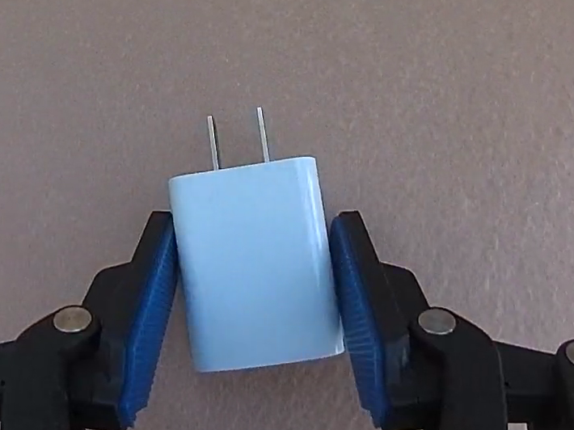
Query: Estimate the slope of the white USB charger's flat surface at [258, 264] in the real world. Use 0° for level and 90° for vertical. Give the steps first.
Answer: Normal (right, down, forward): [-0.01, -0.02, -1.00]
Up: [-0.10, -0.10, -0.99]
Result: 7°.
